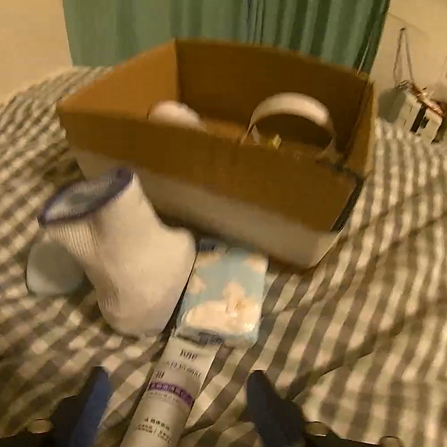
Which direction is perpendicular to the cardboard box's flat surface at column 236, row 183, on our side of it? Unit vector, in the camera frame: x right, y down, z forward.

x=-0.41, y=0.69, z=-0.59

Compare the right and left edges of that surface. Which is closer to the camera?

right

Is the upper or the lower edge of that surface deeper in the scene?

lower

